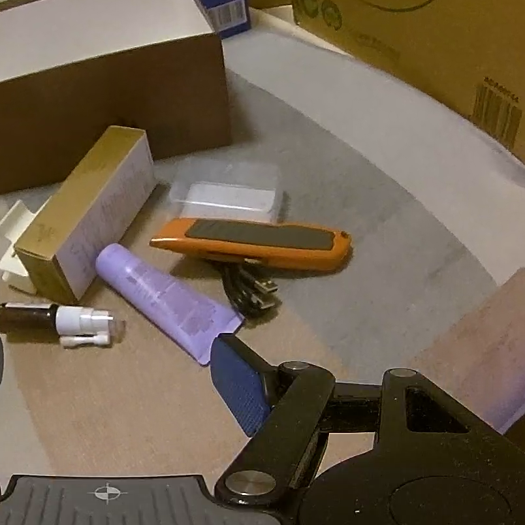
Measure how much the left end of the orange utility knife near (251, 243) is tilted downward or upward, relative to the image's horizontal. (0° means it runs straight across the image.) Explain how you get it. Ends: left (151, 231); right (350, 255)
Result: 7° up
